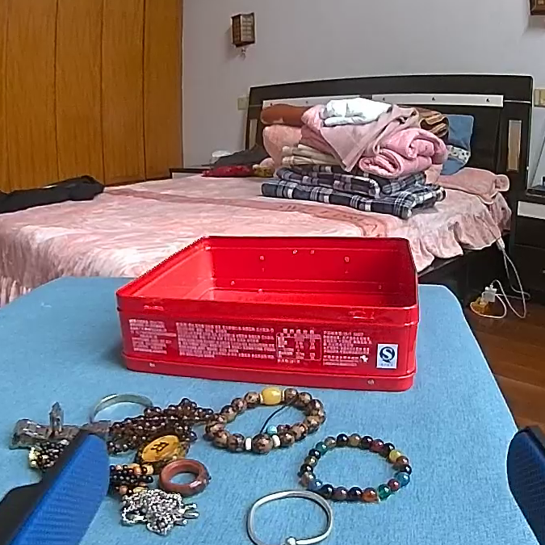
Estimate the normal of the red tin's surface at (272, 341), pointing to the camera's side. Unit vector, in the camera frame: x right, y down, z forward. [-0.22, 0.25, -0.94]
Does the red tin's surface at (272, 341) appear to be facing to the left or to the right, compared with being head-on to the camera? left
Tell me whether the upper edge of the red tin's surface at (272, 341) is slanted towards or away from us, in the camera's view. towards
